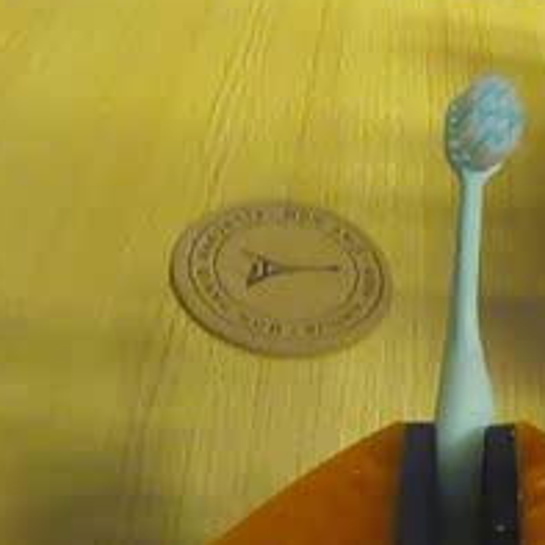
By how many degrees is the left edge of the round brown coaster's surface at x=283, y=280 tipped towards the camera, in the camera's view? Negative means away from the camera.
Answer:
7
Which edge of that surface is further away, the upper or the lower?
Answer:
The upper edge
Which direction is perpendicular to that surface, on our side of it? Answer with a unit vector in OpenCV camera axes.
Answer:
[0.09, -0.62, -0.78]
